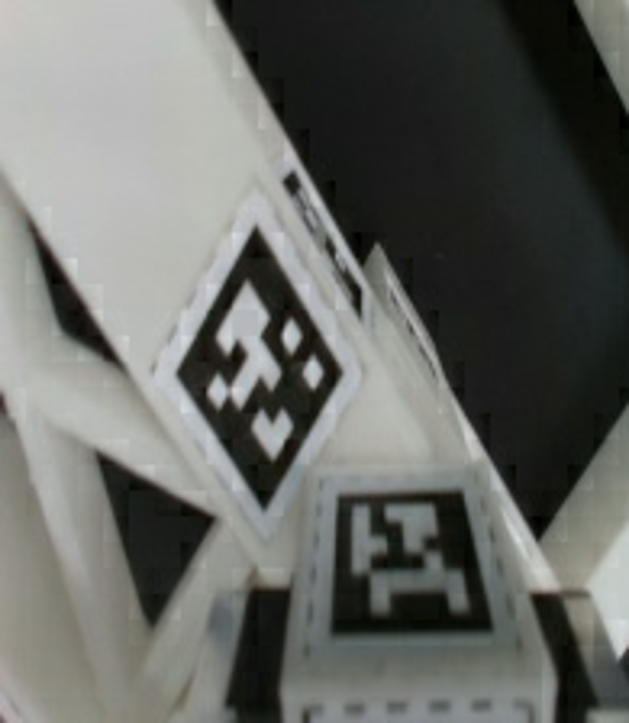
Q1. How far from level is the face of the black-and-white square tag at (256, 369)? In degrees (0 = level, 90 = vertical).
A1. 3°

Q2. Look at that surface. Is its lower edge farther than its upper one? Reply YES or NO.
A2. YES

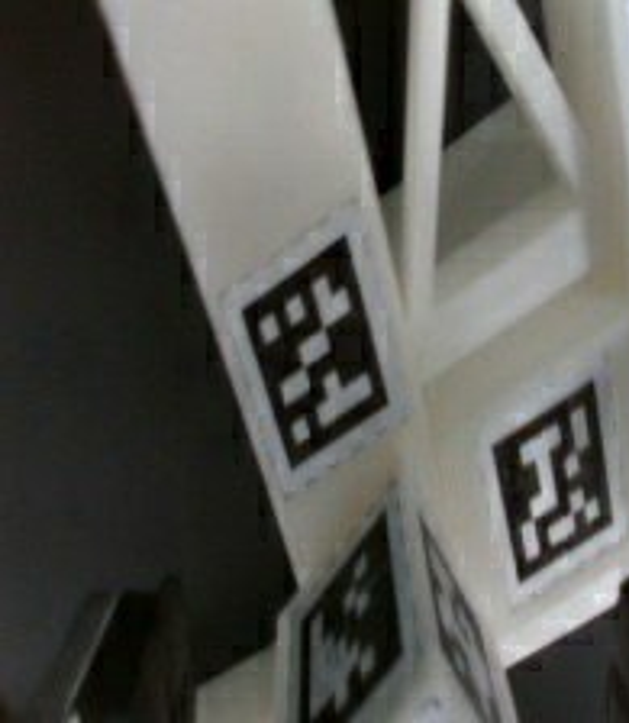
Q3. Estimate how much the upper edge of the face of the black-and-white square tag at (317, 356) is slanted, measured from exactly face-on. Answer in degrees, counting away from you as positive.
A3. -24

